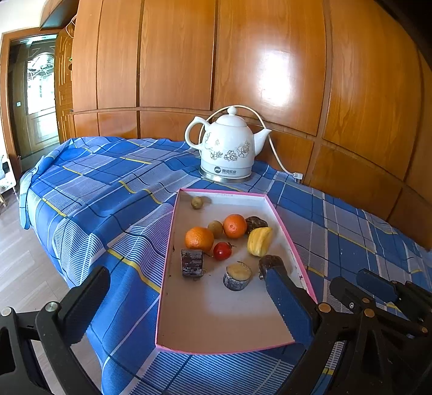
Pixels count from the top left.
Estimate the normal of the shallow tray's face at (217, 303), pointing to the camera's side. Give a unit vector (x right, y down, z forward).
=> [0.13, -0.85, -0.51]
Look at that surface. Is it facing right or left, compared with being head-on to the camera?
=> right
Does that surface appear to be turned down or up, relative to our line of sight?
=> up
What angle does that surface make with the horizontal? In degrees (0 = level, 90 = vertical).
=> 0°
